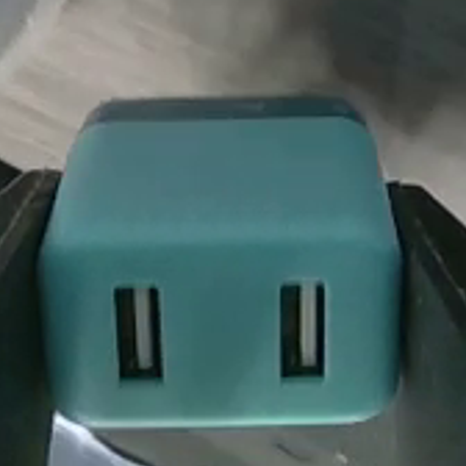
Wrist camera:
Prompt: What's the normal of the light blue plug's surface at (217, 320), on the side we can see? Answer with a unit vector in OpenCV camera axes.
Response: x=-0.03, y=0.45, z=-0.89

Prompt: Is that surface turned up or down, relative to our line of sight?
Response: Down

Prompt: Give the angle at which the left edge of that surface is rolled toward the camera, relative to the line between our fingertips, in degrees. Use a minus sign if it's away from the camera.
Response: -1

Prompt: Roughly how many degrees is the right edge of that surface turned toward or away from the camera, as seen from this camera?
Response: Toward by 3 deg

